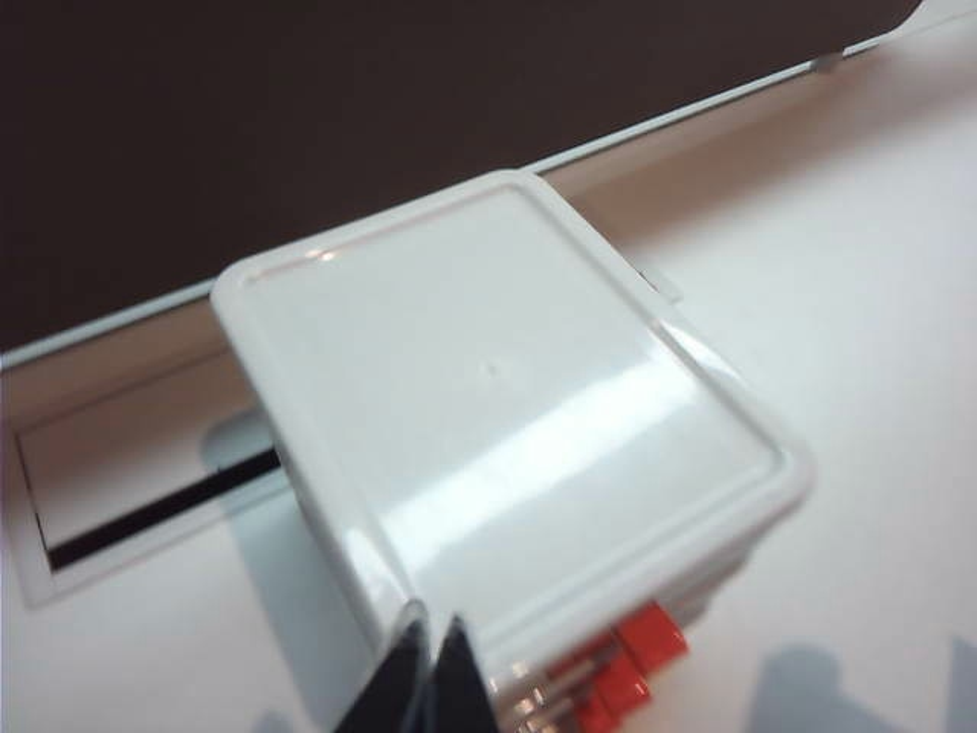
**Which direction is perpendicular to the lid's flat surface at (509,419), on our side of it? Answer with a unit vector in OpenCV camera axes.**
(0.03, -0.60, -0.80)

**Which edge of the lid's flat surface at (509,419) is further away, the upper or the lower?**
the upper edge

